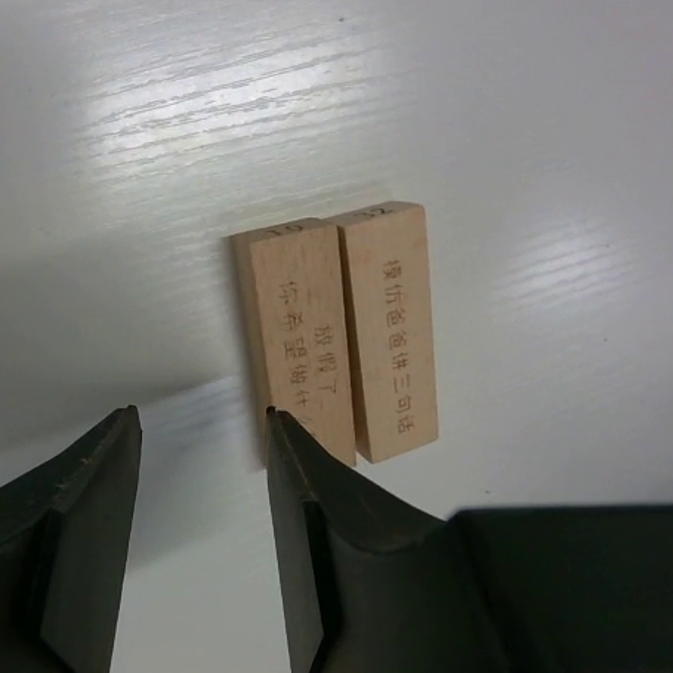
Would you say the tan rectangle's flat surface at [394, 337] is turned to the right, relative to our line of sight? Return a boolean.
True
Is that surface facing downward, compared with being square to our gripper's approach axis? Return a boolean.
False
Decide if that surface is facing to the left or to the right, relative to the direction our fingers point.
To the right
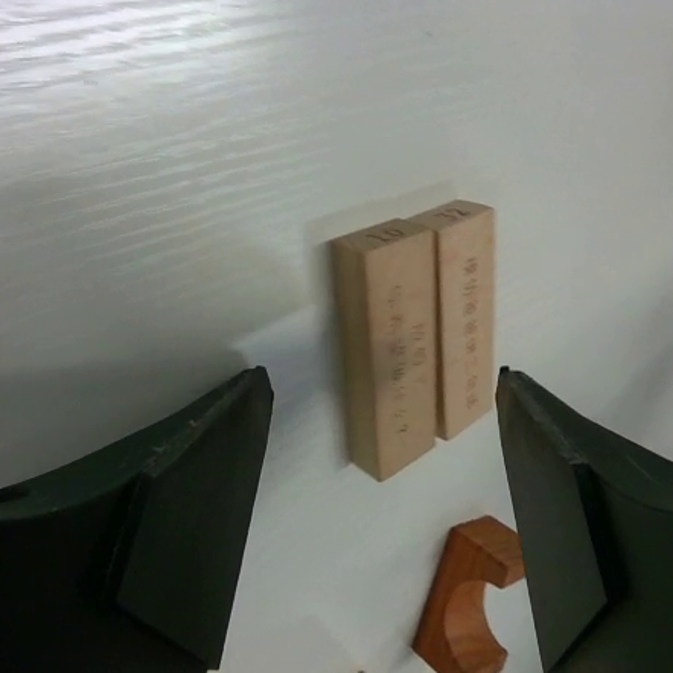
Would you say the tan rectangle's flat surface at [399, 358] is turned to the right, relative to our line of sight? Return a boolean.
True
